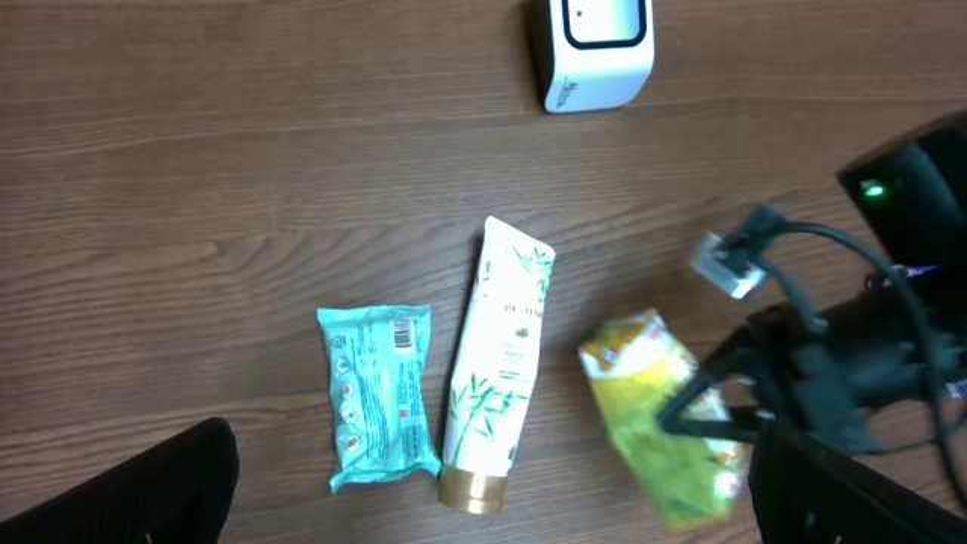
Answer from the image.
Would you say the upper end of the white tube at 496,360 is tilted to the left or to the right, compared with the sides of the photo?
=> To the right
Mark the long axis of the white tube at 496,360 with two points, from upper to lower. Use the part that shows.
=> 520,222 and 470,511
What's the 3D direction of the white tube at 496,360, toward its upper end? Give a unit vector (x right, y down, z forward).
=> [0.18, -0.95, 0.27]
